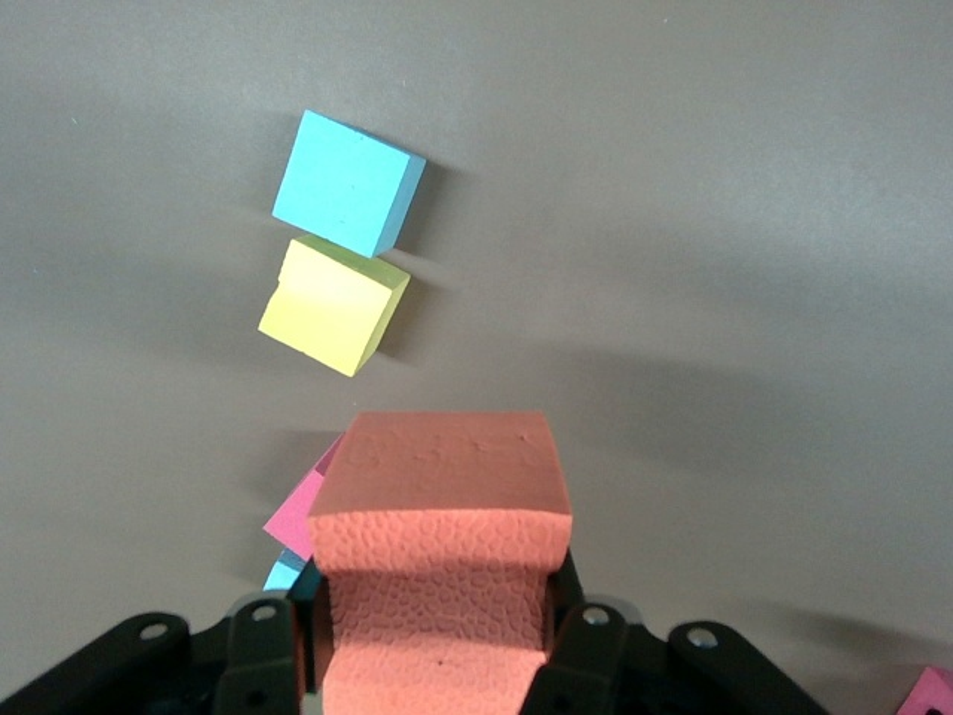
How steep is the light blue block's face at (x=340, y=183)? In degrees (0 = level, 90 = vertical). 1 deg
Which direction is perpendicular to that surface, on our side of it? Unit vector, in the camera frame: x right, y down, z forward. [-0.05, 0.30, -0.95]
